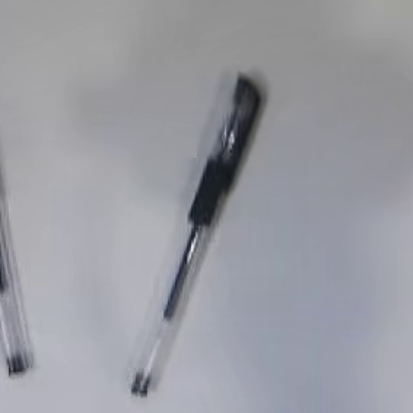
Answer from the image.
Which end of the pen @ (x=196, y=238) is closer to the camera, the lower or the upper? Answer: The upper end
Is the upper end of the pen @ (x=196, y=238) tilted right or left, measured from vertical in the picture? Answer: Right
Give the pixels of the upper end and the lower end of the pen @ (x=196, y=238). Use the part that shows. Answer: (x=253, y=78) and (x=139, y=395)
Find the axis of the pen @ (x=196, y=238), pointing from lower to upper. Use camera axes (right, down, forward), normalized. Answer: x=0.34, y=-0.93, z=-0.11
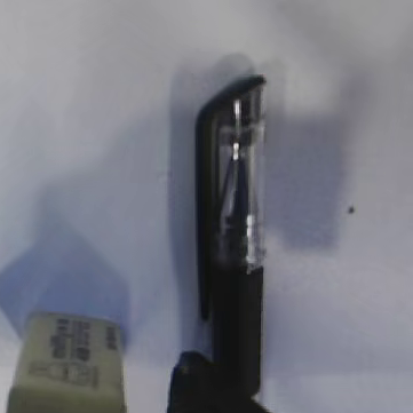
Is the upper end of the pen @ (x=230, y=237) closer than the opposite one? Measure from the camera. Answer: Yep
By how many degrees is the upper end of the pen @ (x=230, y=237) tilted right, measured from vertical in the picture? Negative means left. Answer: -2
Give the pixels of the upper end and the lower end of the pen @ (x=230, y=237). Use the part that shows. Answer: (x=224, y=79) and (x=237, y=394)
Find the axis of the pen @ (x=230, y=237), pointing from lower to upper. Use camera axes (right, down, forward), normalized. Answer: x=-0.06, y=-0.97, z=-0.25
